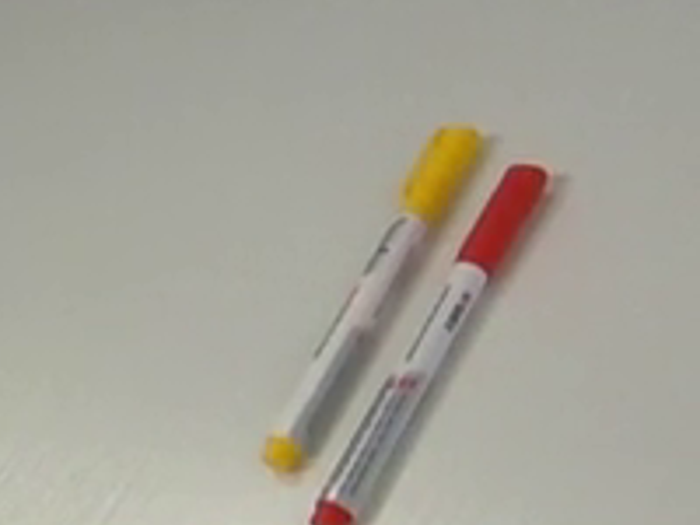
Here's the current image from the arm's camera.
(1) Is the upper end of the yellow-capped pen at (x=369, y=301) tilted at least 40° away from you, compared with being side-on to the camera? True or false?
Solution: false
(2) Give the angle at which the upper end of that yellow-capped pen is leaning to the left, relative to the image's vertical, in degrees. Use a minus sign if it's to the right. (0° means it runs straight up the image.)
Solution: -29
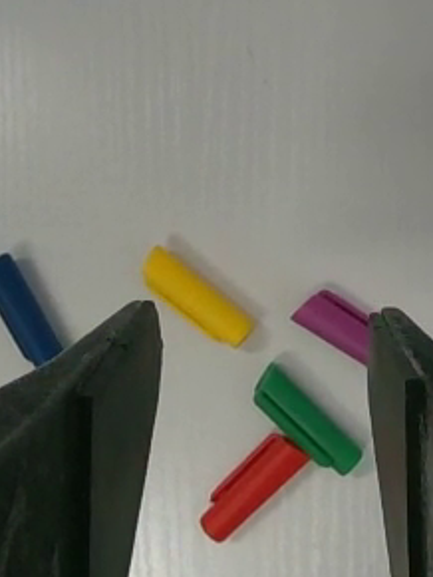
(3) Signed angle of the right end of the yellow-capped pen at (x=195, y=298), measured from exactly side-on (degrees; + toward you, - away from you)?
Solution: 8
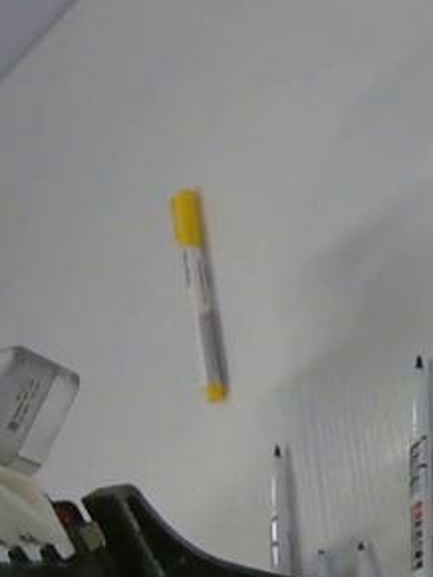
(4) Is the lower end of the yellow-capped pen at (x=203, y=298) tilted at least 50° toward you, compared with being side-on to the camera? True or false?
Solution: false
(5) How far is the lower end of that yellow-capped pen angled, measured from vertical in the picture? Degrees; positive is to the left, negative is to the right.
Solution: -10
